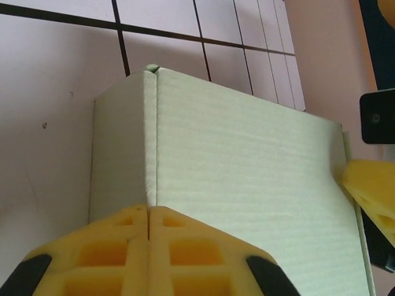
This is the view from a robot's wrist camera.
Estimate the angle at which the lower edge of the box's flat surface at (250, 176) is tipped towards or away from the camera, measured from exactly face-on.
towards the camera by 4 deg
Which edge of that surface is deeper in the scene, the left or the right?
the right edge
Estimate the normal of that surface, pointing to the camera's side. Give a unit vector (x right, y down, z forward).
x=0.72, y=-0.09, z=-0.69
